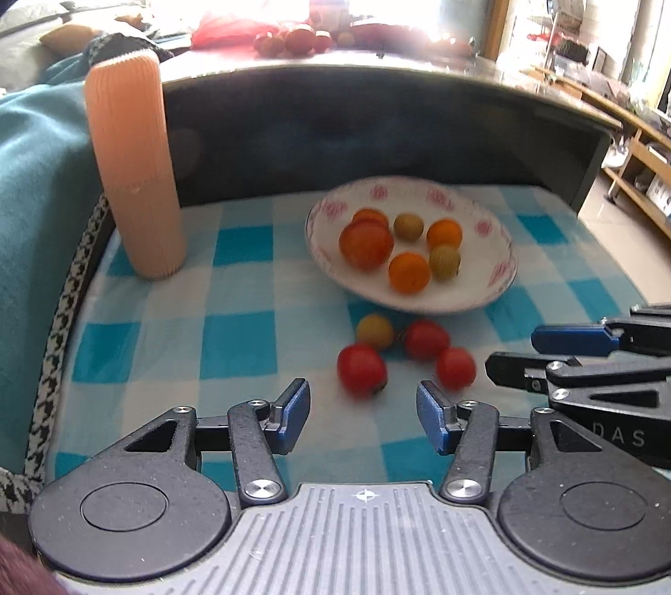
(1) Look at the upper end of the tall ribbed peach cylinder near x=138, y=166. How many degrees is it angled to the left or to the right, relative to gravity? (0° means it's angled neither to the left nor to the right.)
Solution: 5° to the right
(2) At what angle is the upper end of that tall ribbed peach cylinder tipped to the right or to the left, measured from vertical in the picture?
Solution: 8° to the left
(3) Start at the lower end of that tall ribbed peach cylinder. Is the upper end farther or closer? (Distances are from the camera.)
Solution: Closer
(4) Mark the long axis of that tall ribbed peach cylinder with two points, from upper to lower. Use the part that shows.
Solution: x=129, y=52 and x=162, y=278
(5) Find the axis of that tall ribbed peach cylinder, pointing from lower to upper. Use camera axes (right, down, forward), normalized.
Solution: x=0.11, y=-0.71, z=-0.70
